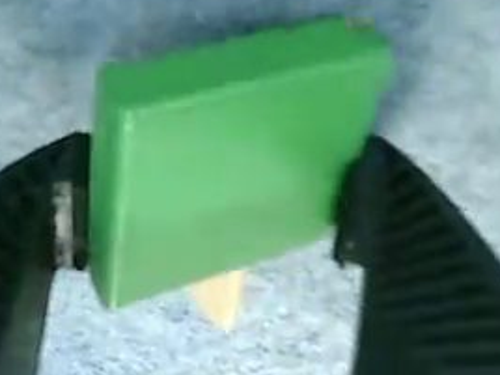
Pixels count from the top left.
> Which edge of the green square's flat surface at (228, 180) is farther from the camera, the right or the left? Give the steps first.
Normal (right, down, forward): x=0.43, y=0.71, z=-0.56
Result: the right edge
